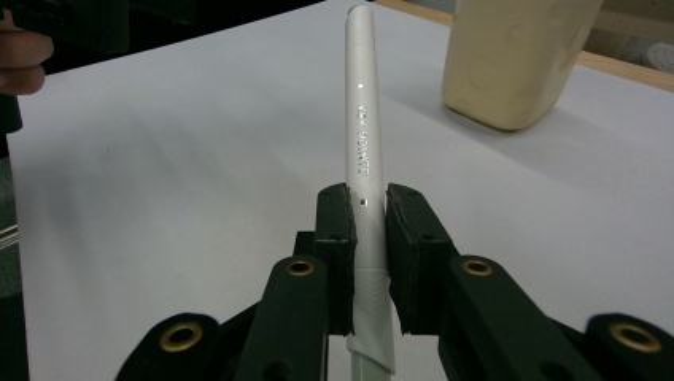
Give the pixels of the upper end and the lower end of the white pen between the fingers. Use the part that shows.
column 357, row 4 and column 377, row 380
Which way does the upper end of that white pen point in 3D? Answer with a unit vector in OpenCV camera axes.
x=-0.01, y=-0.91, z=0.41
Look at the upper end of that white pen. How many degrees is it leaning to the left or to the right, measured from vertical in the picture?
3° left.
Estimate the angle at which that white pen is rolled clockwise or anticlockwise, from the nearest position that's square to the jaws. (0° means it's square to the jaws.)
1° anticlockwise.
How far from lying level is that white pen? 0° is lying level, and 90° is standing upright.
22°.
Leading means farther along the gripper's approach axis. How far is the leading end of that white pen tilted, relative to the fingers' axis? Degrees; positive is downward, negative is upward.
-48
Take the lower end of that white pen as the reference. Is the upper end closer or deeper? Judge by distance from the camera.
Deeper.
